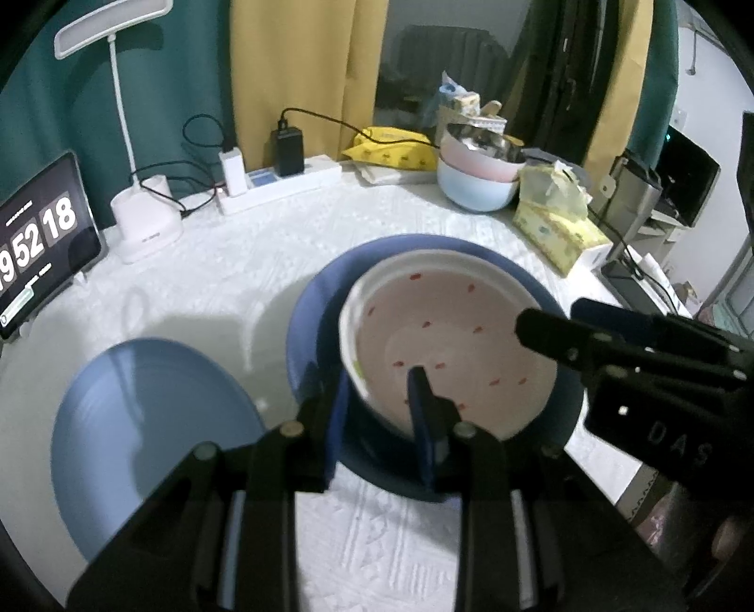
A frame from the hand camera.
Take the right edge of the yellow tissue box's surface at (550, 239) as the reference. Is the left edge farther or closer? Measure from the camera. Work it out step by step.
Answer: Normal (right, down, forward): x=-0.94, y=0.23, z=-0.27
Result: farther
